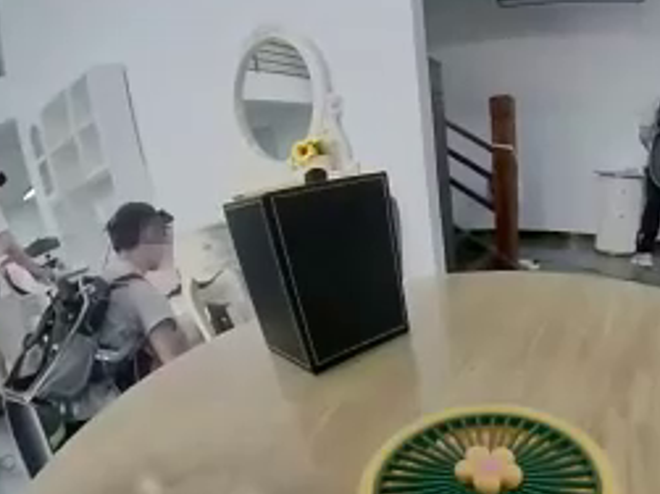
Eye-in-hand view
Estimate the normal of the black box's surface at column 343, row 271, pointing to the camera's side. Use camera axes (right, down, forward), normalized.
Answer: [0.47, 0.05, -0.88]
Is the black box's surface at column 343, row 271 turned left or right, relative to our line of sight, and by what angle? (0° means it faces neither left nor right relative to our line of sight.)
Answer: 30 degrees right
